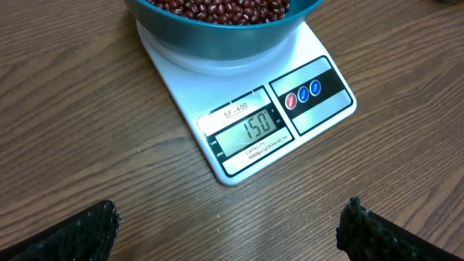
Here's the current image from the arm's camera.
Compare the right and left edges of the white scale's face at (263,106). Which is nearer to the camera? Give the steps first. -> Normal (right, down, forward): (0.15, -0.20, -0.97)
Result: left
